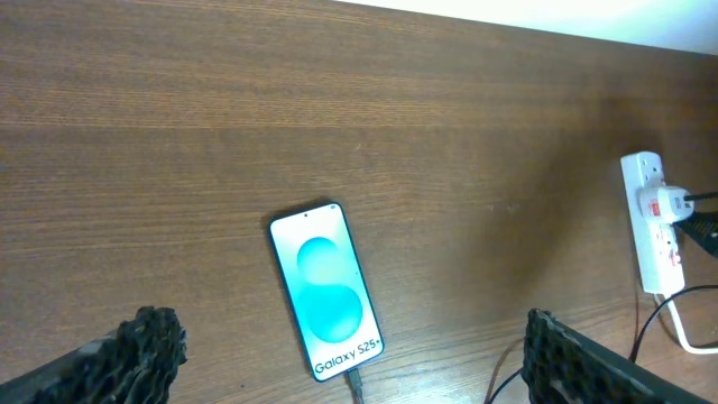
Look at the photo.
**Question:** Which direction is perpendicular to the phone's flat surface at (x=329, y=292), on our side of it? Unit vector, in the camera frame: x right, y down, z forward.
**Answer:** x=0.34, y=-0.13, z=-0.93

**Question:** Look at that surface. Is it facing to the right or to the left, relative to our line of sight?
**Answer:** to the right

